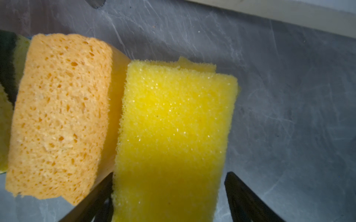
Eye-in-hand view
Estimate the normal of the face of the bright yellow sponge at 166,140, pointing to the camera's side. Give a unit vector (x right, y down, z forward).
[-0.01, 0.04, -1.00]
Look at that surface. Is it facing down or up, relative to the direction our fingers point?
Up
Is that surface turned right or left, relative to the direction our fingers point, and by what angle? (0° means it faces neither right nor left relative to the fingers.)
Left by 3 degrees
